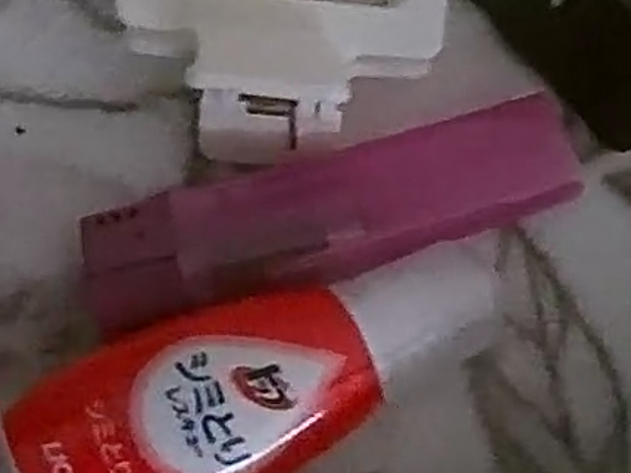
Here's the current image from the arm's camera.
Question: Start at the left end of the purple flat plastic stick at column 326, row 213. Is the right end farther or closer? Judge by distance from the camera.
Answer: Farther.

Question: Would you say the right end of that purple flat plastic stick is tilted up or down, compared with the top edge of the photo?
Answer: Up.

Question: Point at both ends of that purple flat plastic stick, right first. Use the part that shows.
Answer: column 575, row 141 and column 74, row 276

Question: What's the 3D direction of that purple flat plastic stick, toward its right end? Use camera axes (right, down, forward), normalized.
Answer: (0.96, -0.26, 0.14)

